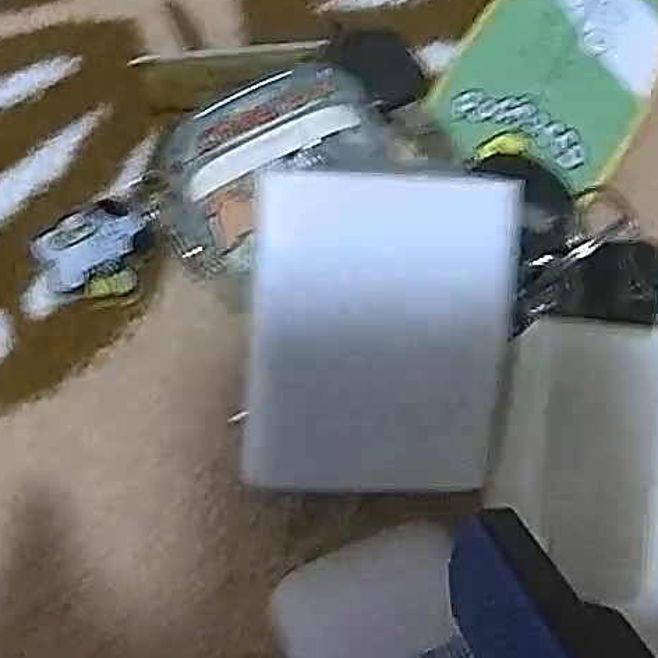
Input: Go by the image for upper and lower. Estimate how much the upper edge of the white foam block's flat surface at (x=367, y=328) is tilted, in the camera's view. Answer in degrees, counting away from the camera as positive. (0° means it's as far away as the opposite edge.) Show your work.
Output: Normal (right, down, forward): [0.08, 0.21, -0.98]
Result: -12
